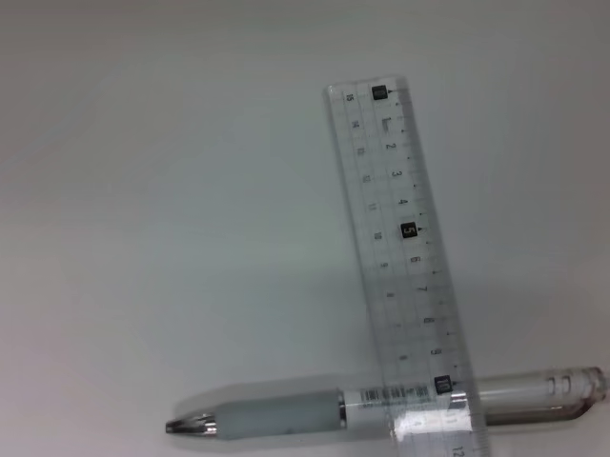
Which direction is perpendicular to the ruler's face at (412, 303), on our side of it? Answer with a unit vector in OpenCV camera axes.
[0.00, -0.23, -0.97]
